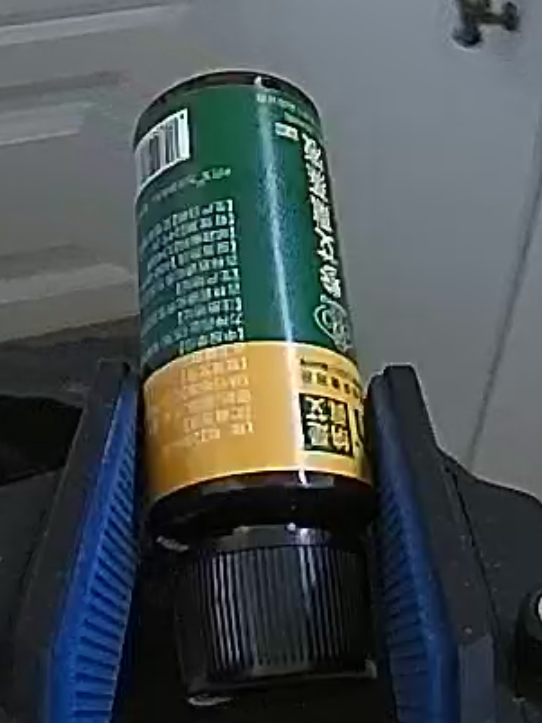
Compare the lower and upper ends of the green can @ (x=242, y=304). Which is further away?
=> upper
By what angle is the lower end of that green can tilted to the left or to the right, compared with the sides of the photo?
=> 8° right
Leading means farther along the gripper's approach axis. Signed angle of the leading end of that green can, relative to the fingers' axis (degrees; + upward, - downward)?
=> 39
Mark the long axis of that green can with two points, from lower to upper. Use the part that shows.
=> (x=273, y=535) and (x=212, y=73)
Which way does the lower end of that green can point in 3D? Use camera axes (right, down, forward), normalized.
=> (0.13, 0.90, -0.41)
